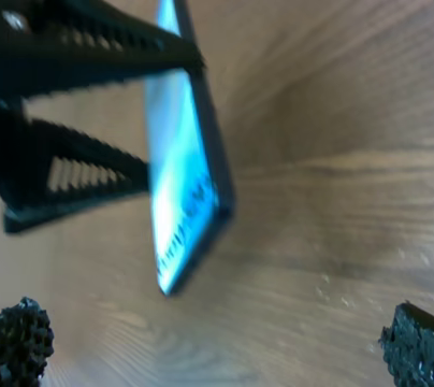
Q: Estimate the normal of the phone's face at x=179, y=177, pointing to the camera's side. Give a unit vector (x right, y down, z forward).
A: (-0.92, -0.07, -0.38)
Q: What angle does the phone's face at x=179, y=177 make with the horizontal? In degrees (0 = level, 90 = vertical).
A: 15°
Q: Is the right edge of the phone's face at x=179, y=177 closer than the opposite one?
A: Yes
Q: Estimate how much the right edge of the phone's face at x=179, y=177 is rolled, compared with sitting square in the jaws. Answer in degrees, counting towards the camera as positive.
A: 66
